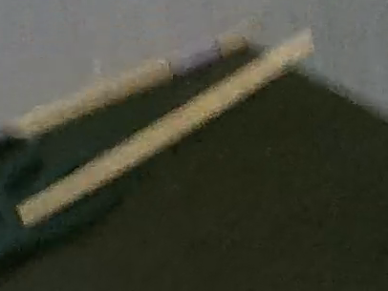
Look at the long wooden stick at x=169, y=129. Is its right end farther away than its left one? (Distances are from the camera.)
yes
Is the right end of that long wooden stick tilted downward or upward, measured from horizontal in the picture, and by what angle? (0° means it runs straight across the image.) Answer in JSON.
{"direction": "up", "degrees": 32}
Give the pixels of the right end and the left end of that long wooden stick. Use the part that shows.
x=313, y=37 and x=20, y=218
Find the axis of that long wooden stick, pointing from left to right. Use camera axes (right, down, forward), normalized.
x=0.66, y=-0.41, z=0.63
